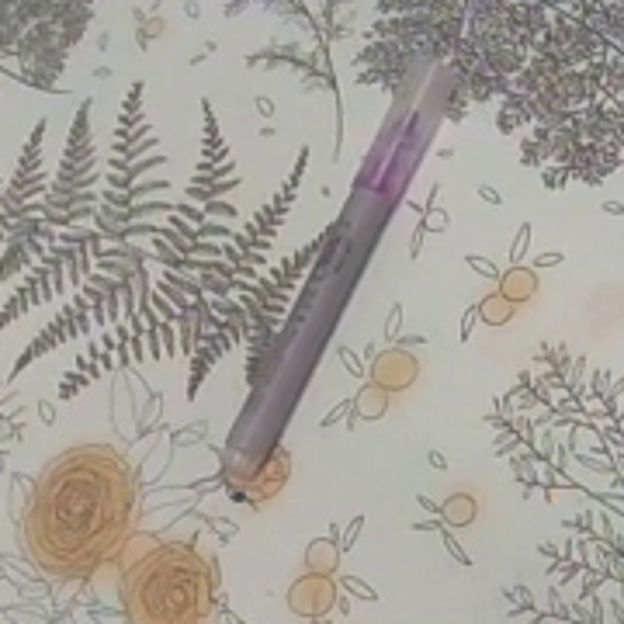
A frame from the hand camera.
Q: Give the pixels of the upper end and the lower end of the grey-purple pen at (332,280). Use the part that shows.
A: (444,61) and (227,485)
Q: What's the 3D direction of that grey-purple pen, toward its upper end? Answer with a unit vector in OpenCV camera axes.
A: (0.44, -0.87, 0.21)
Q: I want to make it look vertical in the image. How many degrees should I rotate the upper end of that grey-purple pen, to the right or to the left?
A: Turn it 27 degrees left.
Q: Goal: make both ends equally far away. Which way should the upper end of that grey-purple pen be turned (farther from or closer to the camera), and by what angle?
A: Turn it 14 degrees closer to the camera.
